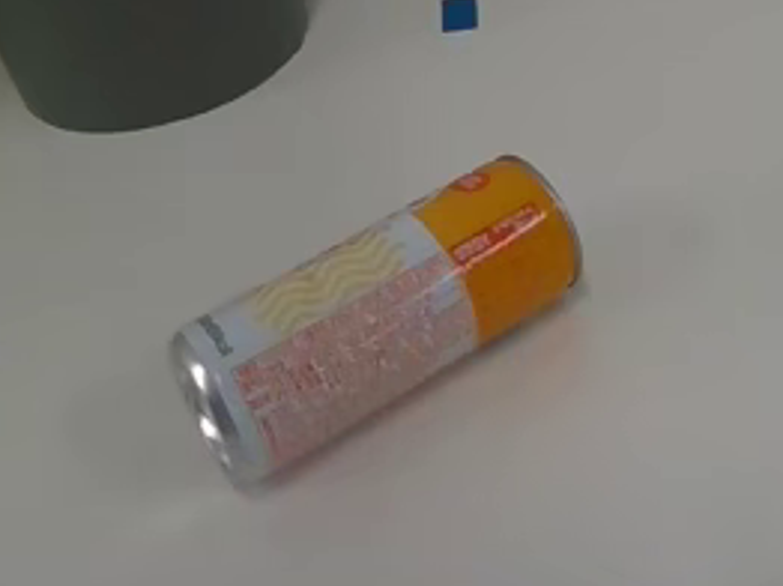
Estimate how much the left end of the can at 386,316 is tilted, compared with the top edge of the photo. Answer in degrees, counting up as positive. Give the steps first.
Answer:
Ends: left 198,428; right 565,209
Result: -31
